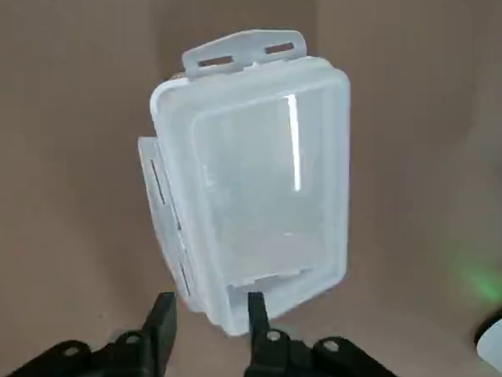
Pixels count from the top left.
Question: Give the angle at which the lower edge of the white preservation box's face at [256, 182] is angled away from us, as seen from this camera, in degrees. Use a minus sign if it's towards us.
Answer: 34

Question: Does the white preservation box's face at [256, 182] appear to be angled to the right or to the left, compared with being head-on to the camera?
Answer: right

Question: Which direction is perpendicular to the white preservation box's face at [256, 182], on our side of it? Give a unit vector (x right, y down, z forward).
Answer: (0.28, 0.54, -0.79)

